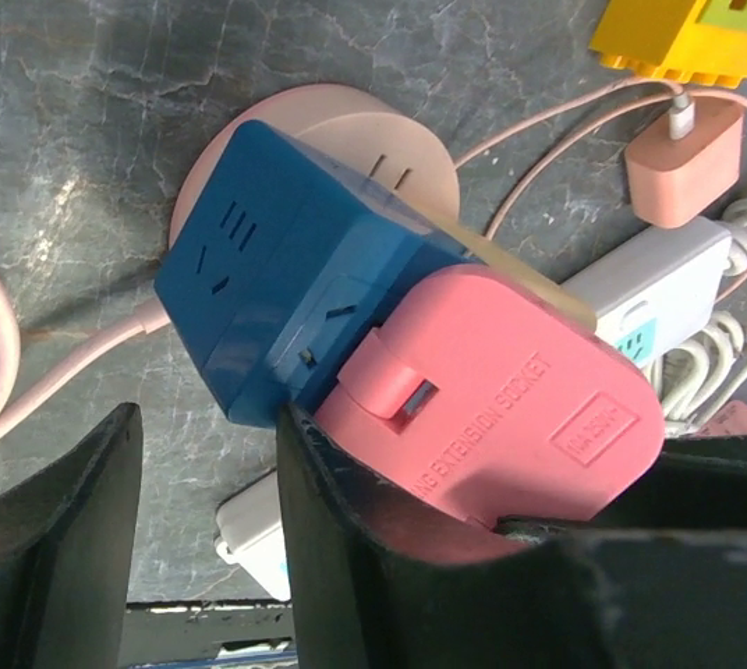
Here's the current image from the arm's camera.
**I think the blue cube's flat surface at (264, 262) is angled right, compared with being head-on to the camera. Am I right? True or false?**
false

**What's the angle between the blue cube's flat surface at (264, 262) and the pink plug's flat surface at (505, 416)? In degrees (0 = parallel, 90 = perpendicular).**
54°

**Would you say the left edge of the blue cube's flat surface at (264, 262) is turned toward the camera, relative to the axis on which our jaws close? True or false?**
false

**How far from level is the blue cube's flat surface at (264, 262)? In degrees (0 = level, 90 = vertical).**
87°

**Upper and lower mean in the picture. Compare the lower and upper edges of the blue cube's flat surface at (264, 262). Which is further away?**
upper

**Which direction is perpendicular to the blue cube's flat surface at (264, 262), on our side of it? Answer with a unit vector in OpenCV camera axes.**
x=-0.55, y=-0.23, z=-0.80

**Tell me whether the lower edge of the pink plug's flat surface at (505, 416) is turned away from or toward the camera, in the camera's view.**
away

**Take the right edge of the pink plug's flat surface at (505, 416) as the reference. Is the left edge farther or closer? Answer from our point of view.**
closer

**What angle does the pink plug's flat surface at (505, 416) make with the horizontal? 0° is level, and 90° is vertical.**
33°

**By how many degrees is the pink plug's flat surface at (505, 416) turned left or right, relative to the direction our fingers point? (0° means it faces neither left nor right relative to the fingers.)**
left by 5°

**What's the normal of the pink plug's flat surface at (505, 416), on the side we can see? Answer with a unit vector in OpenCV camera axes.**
x=0.17, y=0.31, z=-0.94

